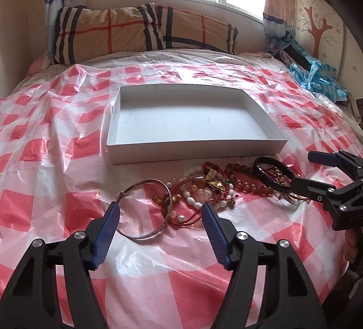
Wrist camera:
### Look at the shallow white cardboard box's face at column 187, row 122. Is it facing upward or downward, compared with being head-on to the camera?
Upward.

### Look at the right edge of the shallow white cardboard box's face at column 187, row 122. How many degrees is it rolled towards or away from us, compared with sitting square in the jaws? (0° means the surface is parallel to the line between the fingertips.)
0°.

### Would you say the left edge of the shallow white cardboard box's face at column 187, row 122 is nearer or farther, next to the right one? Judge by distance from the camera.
Nearer.

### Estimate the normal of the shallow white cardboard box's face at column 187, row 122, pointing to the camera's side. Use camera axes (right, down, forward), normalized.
(0.13, -0.59, -0.79)

